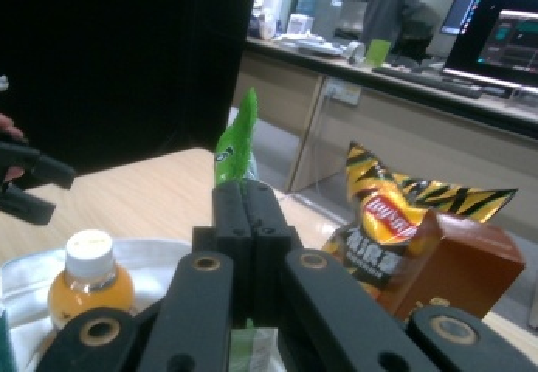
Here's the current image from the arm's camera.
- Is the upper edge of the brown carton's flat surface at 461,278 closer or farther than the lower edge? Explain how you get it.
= Normal (right, down, forward): [-0.26, 0.39, -0.88]
Result: closer
